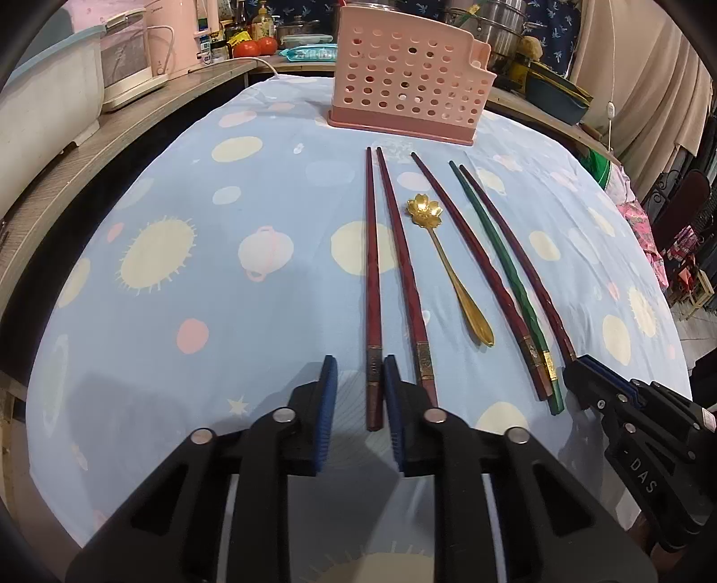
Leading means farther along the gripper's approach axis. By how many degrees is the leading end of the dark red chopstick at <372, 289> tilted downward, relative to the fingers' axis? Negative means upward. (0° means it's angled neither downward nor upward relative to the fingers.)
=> -41
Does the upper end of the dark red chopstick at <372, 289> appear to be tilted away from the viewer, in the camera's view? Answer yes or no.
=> yes
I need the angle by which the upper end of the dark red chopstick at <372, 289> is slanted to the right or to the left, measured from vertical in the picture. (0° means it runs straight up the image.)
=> left by 1 deg
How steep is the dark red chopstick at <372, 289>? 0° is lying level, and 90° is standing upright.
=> 0 deg
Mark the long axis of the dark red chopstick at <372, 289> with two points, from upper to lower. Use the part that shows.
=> <368, 147> and <374, 431>
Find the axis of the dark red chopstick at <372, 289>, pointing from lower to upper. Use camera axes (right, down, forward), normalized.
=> [0.01, -0.84, 0.55]
